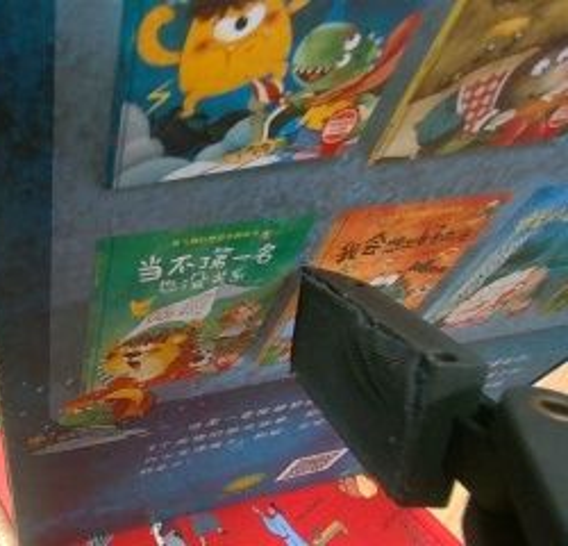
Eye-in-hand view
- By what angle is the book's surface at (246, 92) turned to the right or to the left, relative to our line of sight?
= 30 degrees right
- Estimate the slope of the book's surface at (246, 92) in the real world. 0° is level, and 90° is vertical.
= 86 degrees
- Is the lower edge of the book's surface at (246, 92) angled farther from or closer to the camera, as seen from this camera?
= farther
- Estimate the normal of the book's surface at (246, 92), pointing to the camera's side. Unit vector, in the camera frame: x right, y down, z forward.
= [0.47, 0.69, -0.55]
